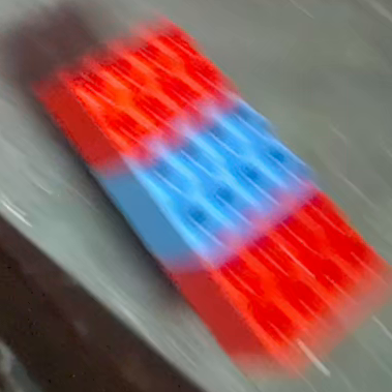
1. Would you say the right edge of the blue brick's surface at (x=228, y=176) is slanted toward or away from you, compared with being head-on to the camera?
Away
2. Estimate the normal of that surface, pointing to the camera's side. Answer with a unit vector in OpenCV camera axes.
(0.65, -0.26, -0.71)
